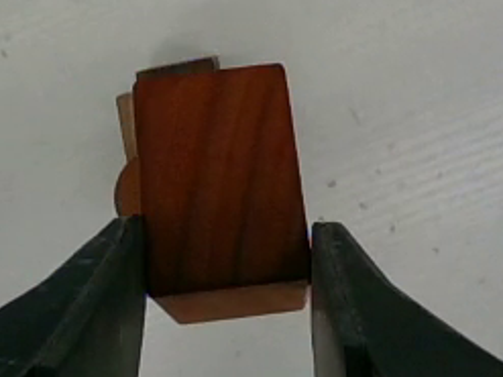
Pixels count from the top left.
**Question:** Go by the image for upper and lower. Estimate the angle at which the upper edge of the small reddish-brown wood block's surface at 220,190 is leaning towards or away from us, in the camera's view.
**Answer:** Away from us by 5°.

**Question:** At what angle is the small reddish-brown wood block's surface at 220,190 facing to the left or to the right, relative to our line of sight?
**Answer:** To the left by 5°.

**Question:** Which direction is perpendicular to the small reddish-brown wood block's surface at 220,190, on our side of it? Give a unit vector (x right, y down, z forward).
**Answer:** (-0.05, -0.10, -0.99)

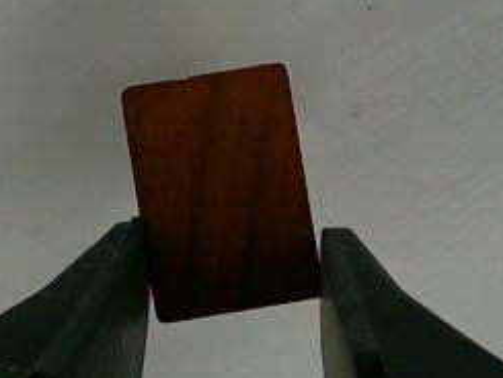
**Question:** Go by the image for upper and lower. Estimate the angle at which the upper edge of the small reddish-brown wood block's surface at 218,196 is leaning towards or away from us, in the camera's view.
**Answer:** Towards us by 3°.

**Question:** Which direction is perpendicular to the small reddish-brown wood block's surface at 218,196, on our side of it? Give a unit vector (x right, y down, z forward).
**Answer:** (-0.01, 0.05, -1.00)

